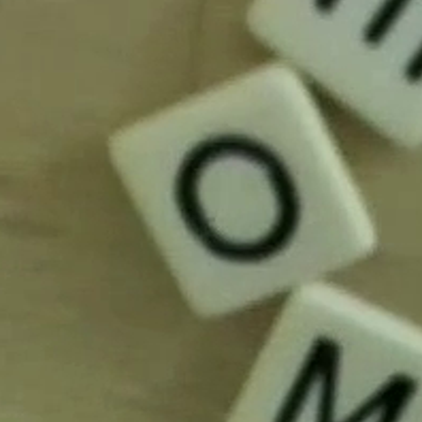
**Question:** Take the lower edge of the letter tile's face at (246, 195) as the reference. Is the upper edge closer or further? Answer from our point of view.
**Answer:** closer

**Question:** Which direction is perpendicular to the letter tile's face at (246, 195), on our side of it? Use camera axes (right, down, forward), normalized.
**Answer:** x=-0.15, y=0.33, z=-0.93

